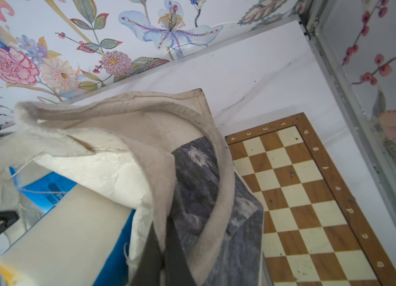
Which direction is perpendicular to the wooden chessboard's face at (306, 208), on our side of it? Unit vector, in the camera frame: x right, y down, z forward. x=-0.20, y=-0.27, z=-0.94
